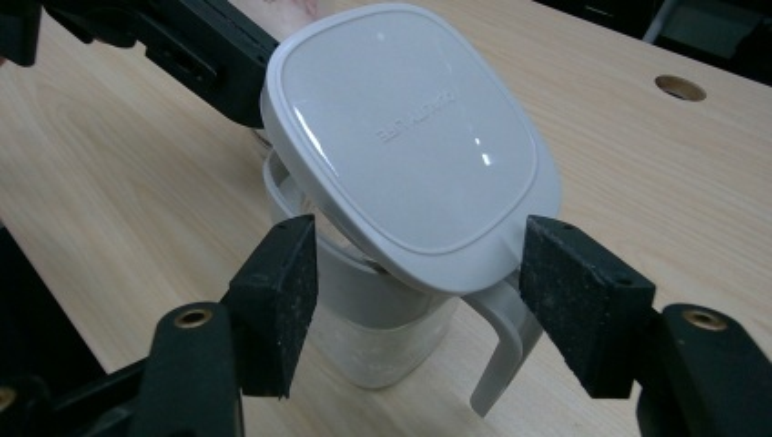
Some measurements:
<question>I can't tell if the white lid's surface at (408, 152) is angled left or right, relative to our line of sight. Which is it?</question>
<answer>Right</answer>
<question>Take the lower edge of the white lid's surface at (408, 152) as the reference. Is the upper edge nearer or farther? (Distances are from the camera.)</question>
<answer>Farther</answer>
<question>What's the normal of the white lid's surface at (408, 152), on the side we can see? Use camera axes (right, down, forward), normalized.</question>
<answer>x=0.37, y=-0.26, z=-0.89</answer>
